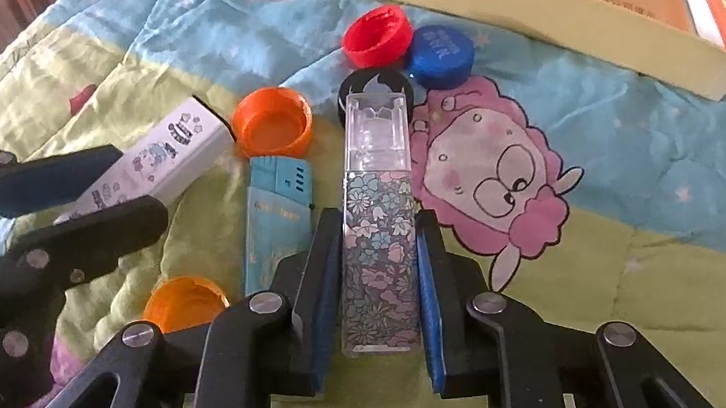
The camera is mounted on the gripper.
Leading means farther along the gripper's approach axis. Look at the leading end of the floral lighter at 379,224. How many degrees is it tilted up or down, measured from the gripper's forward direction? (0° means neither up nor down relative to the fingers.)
39° up.
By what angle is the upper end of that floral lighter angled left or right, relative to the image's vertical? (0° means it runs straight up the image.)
1° right.
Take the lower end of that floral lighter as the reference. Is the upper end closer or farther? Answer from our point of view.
Farther.
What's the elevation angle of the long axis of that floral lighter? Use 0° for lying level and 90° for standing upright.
2°.
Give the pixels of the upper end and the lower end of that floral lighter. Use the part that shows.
381,92 and 377,356
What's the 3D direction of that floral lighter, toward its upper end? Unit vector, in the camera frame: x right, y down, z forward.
x=0.04, y=-0.91, z=0.40
